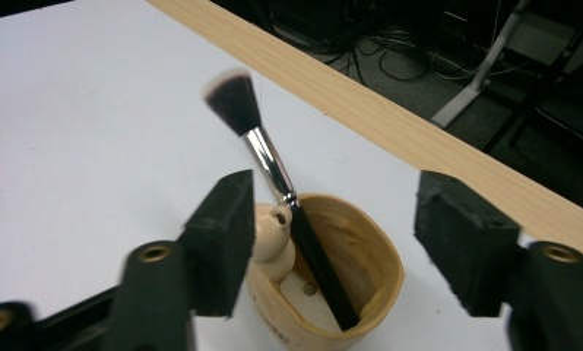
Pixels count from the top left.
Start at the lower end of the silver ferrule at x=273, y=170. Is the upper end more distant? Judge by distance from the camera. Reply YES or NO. YES
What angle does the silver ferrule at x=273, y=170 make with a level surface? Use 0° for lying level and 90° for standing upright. 24 degrees
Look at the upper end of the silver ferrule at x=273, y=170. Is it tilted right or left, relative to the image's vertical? left
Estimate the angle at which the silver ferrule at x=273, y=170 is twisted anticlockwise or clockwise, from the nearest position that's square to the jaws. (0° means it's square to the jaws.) anticlockwise by 30 degrees
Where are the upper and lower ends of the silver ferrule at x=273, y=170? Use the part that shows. x=252, y=129 and x=293, y=210
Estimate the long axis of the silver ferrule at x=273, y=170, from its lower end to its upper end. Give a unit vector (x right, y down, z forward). x=-0.45, y=-0.88, z=0.16
